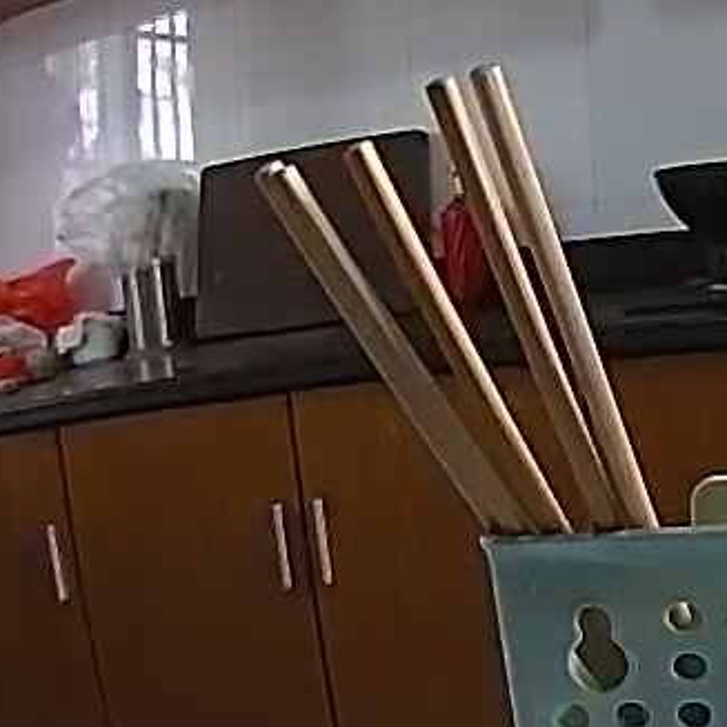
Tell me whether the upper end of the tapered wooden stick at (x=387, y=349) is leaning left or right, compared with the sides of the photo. Left.
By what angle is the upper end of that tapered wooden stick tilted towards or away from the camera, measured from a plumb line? Towards the camera by 14 deg.
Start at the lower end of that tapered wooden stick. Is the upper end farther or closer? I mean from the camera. Closer.
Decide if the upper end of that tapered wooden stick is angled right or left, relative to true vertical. Left.
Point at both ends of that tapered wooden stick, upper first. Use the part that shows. (x=266, y=164) and (x=512, y=534)
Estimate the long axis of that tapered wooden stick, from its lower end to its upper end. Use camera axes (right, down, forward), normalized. x=-0.55, y=-0.79, z=-0.26
